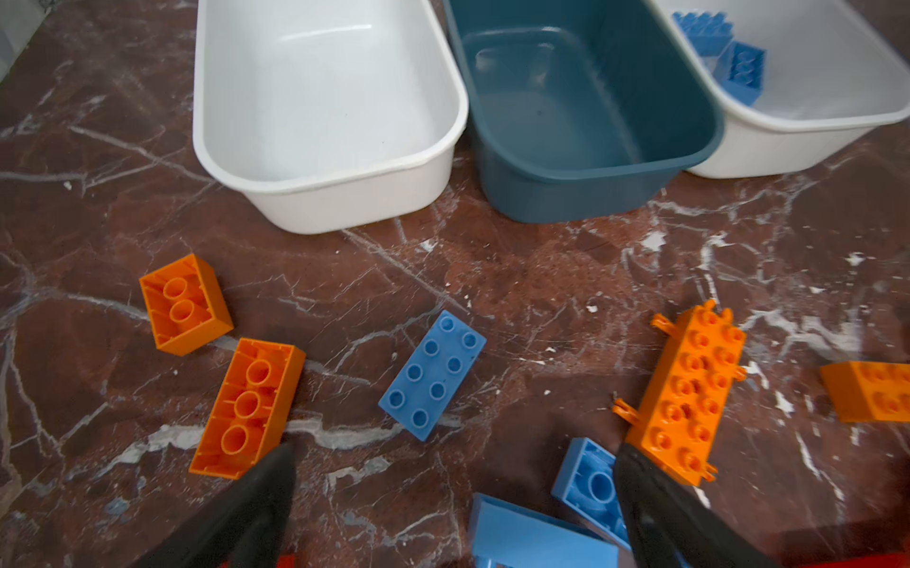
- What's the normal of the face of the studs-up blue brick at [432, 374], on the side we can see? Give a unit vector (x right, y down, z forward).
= (0.05, -0.41, -0.91)
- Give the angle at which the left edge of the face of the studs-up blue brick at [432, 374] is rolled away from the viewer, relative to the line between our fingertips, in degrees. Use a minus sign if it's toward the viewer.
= -2
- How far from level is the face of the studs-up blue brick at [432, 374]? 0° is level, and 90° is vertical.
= 1 deg
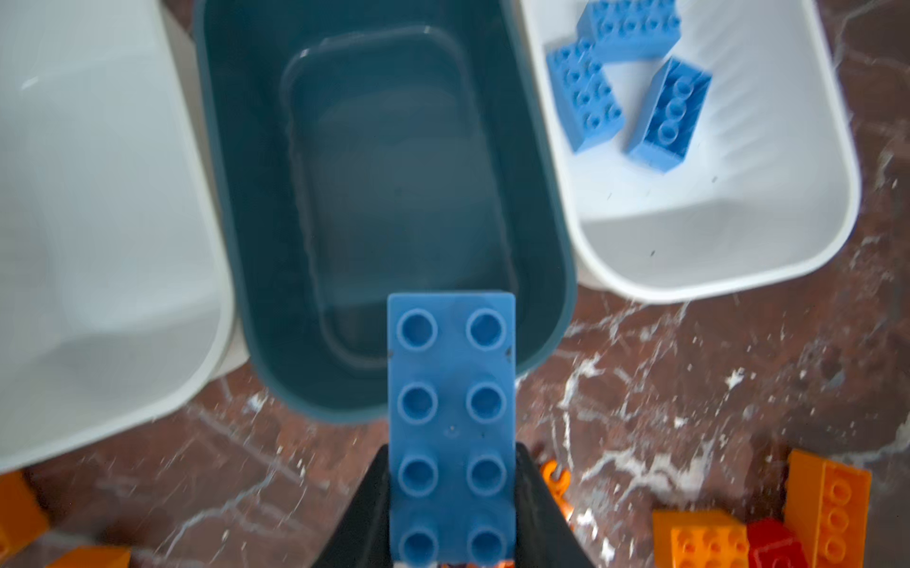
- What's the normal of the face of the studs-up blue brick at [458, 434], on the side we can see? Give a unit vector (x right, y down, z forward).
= (0.03, -0.01, -1.00)
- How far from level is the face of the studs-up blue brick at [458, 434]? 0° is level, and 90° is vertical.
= 4 deg
